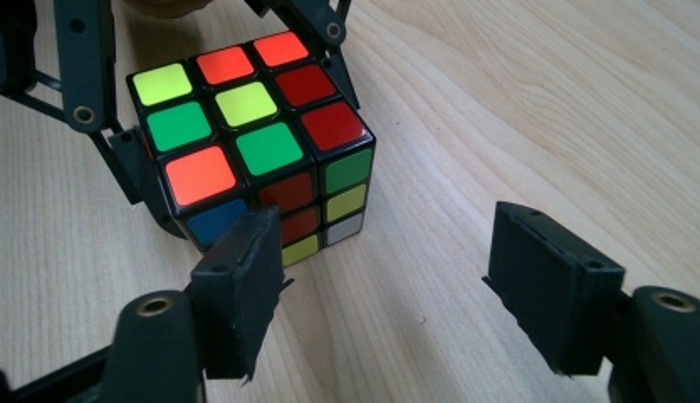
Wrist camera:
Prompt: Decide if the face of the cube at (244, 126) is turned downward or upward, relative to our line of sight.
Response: Up.

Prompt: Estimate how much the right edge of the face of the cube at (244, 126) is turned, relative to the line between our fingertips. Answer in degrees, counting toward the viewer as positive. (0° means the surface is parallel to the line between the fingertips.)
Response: -5

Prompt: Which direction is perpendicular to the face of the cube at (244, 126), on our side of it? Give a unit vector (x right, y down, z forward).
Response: (0.08, -0.48, -0.87)

